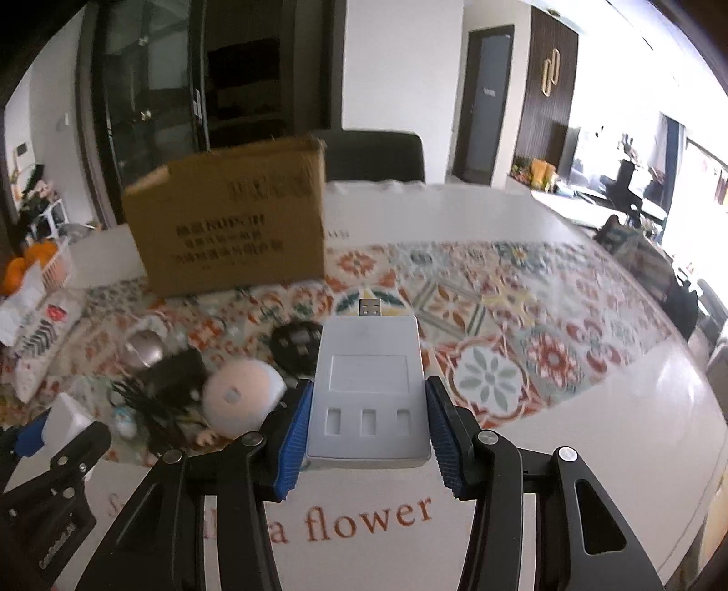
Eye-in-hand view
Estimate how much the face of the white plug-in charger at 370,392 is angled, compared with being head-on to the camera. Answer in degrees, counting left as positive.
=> -1
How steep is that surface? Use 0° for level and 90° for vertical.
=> 4 deg.
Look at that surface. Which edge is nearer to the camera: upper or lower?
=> Lower.
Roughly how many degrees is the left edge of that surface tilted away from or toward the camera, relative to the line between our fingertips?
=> Toward by 1 deg.
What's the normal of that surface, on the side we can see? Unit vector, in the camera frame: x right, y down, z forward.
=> x=0.00, y=-0.72, z=-0.70
